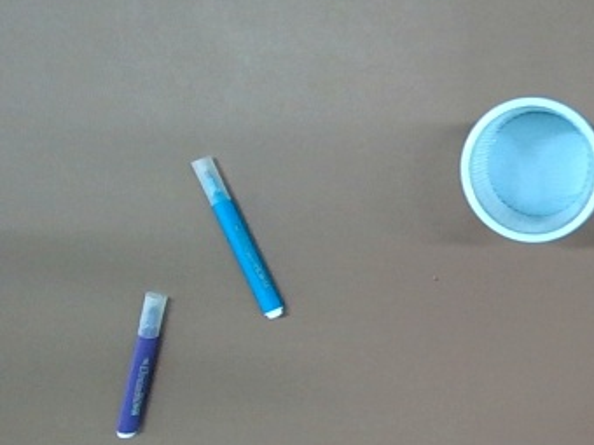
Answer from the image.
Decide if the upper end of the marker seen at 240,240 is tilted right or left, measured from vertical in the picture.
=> left
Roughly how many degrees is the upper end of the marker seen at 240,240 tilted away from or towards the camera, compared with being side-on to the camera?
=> 3 degrees away
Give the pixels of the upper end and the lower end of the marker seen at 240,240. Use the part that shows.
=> 200,158 and 277,316
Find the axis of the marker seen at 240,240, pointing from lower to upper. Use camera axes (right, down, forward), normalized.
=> x=-0.39, y=-0.92, z=0.05
